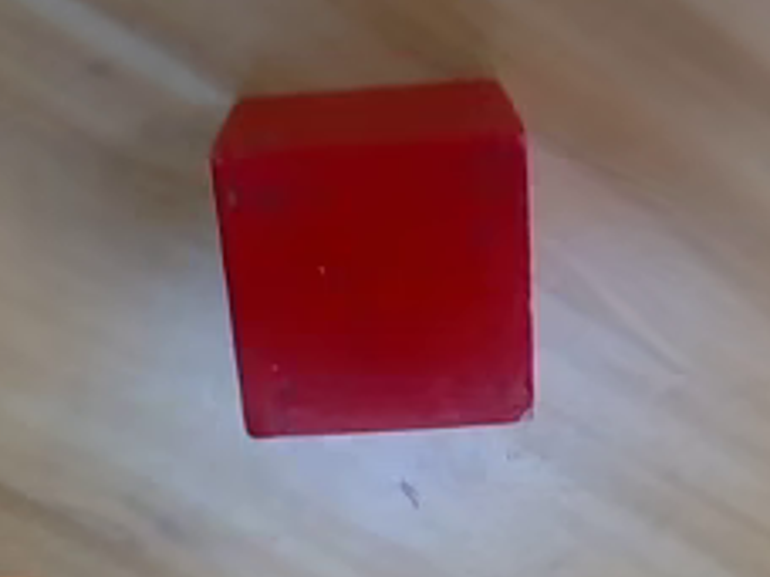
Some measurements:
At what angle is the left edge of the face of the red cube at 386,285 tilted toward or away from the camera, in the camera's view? 0°
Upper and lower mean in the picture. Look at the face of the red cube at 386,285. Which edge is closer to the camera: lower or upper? upper
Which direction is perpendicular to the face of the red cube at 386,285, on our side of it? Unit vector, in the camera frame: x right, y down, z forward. x=0.01, y=0.28, z=-0.96
